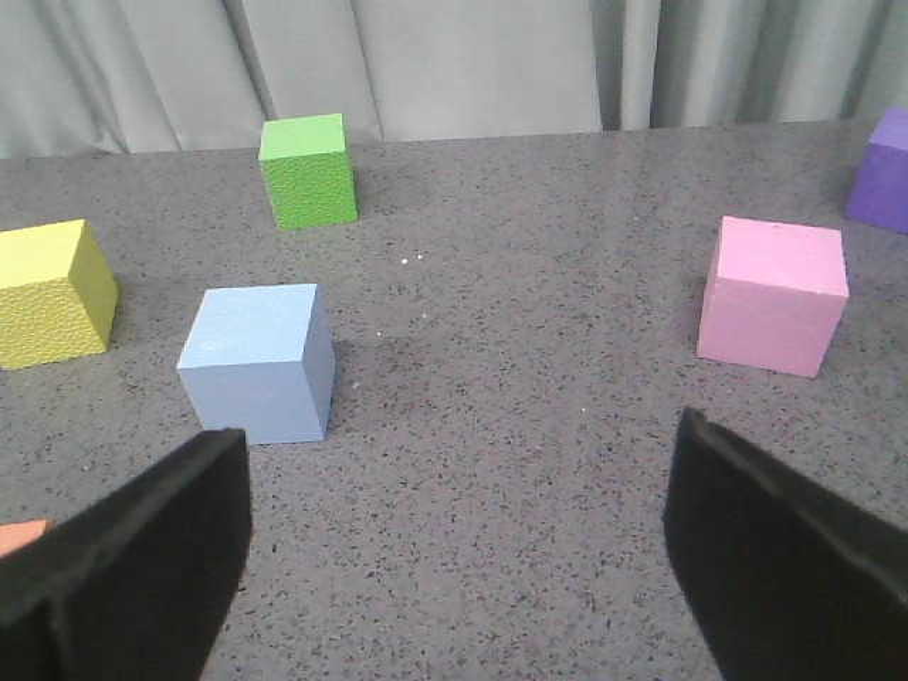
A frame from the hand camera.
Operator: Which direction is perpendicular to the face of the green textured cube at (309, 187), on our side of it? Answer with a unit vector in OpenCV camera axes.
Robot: x=0.17, y=0.69, z=-0.71
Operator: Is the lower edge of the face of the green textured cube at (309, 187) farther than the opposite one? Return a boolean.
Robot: true
